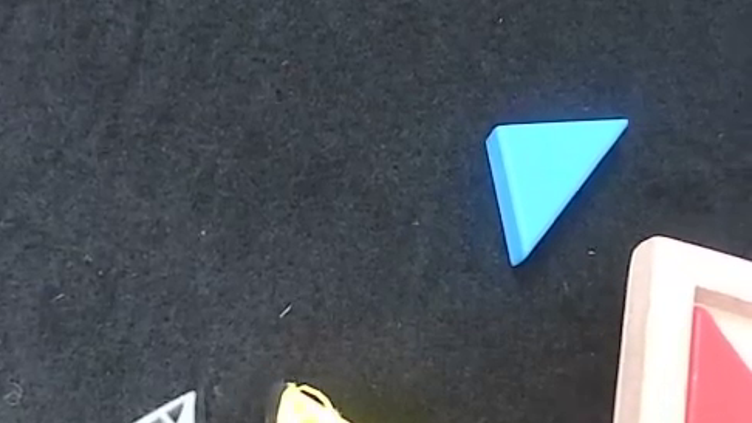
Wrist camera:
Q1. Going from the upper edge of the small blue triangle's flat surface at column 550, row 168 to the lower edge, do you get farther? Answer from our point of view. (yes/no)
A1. no

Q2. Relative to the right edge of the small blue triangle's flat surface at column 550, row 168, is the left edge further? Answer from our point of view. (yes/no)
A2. no

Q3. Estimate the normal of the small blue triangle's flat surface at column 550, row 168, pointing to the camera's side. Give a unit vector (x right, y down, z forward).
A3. x=0.13, y=-0.39, z=-0.91

